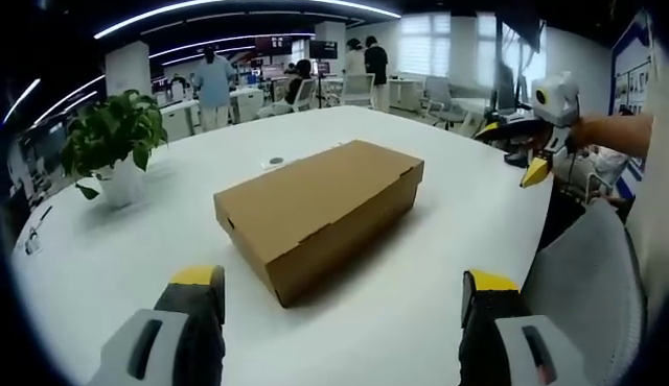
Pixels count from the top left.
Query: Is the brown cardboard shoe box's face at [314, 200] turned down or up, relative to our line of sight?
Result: Up
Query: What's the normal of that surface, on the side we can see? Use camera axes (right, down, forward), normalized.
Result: (-0.02, -0.83, -0.55)
